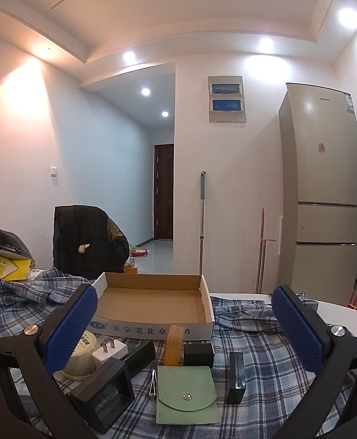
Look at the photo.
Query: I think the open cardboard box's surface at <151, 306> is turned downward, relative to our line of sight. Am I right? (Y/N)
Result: N
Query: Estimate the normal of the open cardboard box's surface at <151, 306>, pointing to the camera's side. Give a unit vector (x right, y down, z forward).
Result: (0.01, -0.98, -0.18)
